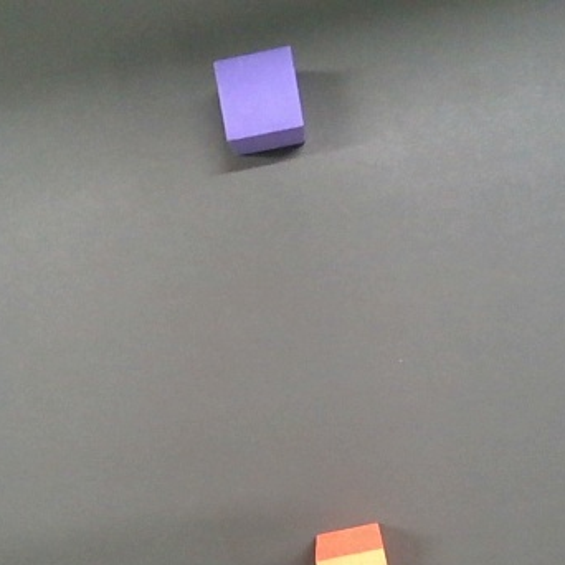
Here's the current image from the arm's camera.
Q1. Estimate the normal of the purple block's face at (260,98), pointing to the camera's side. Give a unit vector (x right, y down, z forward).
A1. [-0.08, 0.03, -1.00]

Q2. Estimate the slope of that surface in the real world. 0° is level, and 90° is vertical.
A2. 2 degrees

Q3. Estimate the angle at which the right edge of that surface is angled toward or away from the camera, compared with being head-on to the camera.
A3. toward the camera by 6 degrees

